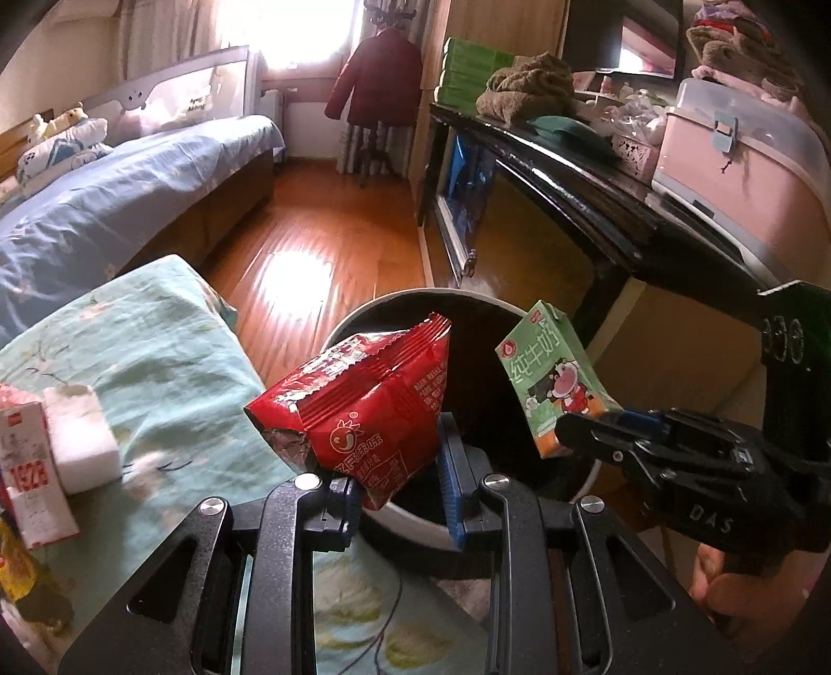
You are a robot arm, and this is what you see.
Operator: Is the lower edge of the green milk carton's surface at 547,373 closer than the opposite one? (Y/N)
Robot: Y
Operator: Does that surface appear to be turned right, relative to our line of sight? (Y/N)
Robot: N
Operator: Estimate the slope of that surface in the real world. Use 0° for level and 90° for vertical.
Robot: 62°
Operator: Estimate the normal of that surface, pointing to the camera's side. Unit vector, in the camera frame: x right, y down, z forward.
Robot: [-0.78, -0.31, -0.54]
